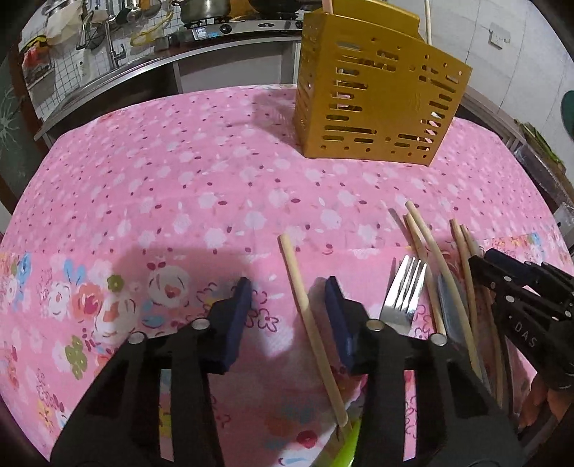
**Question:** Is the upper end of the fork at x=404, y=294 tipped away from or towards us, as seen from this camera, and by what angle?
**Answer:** Away from us by 28°

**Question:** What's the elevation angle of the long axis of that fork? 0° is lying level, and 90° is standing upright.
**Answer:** 2°

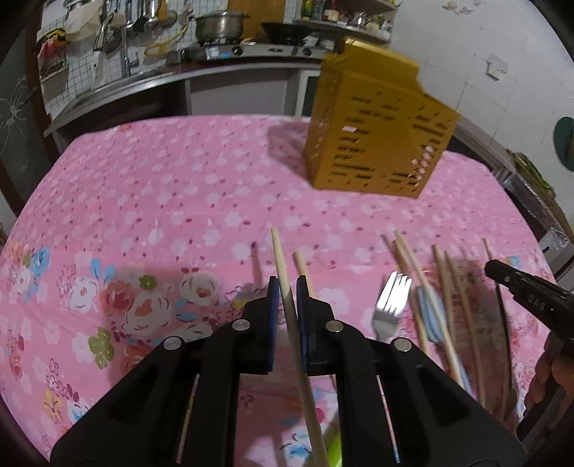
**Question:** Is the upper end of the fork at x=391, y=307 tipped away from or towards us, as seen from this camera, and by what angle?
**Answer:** Away from us by 30°

